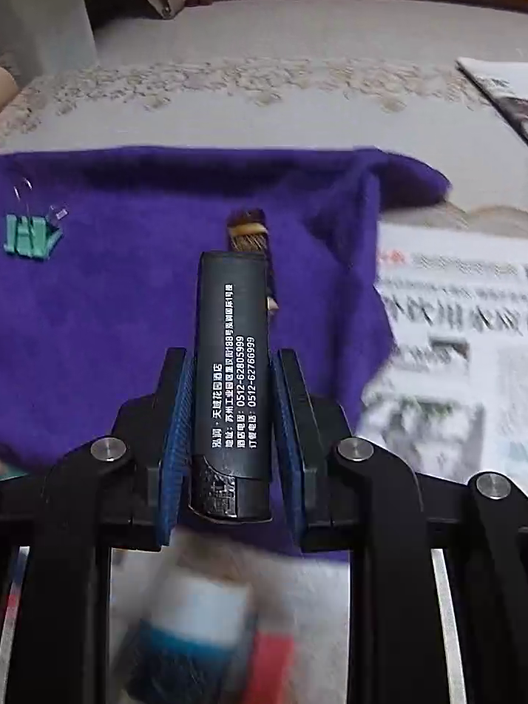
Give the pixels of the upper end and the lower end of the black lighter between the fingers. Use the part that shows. x=234, y=252 and x=232, y=521
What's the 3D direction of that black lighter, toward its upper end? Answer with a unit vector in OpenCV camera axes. [-0.02, -0.95, 0.30]
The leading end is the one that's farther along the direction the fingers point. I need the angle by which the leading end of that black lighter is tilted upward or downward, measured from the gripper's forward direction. up by 45 deg
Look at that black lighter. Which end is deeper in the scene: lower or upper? upper
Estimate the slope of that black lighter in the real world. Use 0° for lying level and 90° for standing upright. 12 deg
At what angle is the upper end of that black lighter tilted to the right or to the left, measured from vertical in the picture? 0 deg
